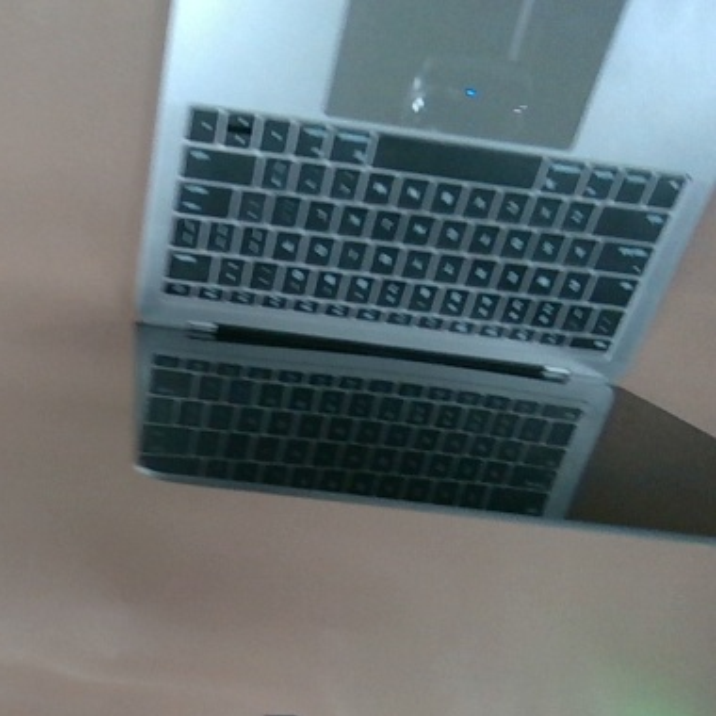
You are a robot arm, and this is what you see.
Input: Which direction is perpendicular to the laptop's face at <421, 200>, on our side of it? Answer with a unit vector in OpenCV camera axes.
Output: x=0.28, y=0.35, z=-0.89
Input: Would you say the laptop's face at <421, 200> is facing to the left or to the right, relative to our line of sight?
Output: Right.
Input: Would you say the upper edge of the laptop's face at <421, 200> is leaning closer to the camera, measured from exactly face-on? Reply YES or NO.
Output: YES
